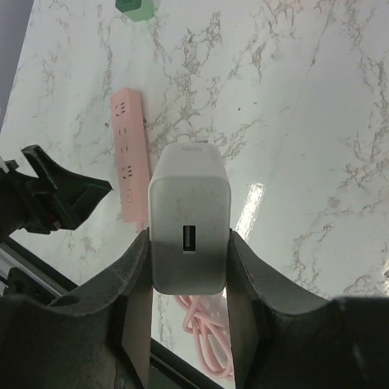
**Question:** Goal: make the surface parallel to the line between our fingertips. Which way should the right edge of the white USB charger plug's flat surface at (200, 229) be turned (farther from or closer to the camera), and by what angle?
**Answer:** 0°

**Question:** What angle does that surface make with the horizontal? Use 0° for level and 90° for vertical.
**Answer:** 37°

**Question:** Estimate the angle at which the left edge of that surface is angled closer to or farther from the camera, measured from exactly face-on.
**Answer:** closer by 2°

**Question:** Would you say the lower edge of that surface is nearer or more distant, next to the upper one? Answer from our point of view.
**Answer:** more distant

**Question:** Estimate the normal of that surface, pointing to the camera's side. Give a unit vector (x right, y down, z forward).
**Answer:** [0.01, 0.39, -0.92]

